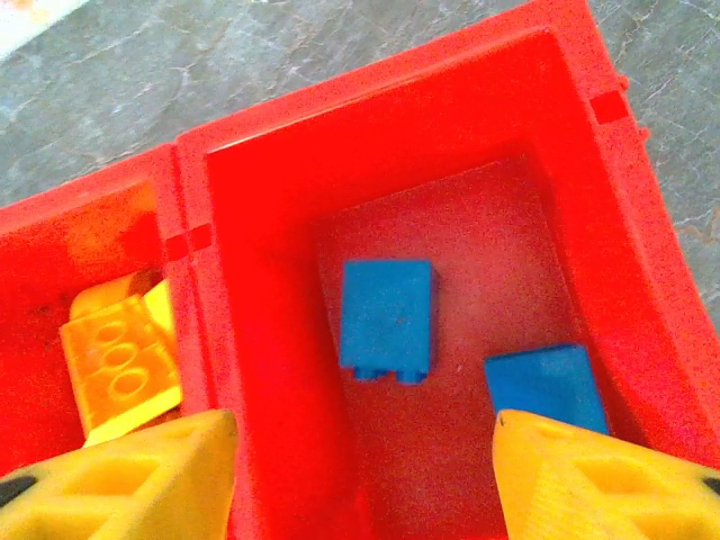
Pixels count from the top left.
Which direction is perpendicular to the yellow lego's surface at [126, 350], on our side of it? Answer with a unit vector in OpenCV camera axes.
(-0.08, -0.73, -0.68)
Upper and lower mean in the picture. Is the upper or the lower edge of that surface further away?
The upper edge.
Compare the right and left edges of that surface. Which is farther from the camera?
The left edge.
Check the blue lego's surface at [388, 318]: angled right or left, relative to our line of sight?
Left.
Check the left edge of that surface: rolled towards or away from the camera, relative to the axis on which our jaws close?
Away from the camera.
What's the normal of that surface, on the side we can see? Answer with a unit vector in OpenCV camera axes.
(-0.26, -0.16, -0.95)
